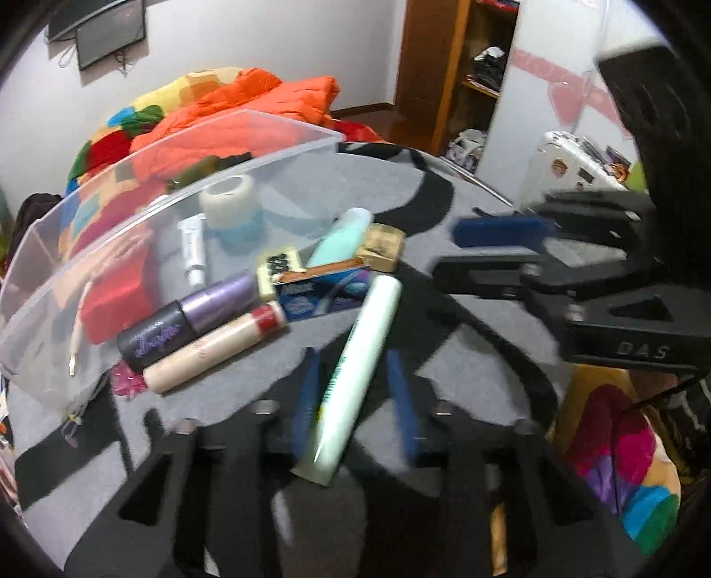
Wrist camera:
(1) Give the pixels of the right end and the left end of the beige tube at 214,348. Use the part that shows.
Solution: 282,310 and 147,386
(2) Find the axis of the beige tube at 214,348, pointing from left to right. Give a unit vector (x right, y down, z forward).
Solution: [0.81, -0.46, 0.37]
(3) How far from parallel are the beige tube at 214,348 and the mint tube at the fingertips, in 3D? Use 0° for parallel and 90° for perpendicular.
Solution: 35°
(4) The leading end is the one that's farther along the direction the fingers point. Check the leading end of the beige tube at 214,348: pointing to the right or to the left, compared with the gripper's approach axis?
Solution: to the right
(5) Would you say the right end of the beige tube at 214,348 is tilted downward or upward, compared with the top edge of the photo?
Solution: upward
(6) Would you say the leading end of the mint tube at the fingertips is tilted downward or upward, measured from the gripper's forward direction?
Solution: upward
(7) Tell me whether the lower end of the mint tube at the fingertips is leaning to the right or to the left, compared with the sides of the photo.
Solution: to the left
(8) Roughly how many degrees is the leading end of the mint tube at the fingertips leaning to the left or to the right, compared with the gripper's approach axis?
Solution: 22° to the right
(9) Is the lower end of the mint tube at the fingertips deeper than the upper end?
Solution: no
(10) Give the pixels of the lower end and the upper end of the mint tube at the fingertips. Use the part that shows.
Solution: 312,481 and 389,276
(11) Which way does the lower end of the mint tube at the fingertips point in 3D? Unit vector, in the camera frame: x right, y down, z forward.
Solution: [-0.32, 0.71, -0.63]
